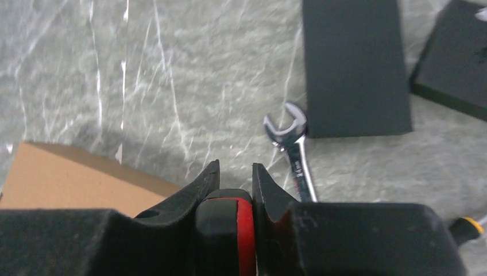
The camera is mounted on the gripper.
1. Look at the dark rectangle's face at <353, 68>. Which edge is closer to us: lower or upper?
Lower.
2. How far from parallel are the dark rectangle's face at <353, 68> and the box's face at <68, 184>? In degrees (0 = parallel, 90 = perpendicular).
1 degree.
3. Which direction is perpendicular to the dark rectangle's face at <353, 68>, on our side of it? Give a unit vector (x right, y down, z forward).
[-0.20, -0.13, -0.97]
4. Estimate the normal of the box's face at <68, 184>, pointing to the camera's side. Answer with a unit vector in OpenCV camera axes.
[-0.21, -0.11, -0.97]
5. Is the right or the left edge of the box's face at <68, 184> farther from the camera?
Left.
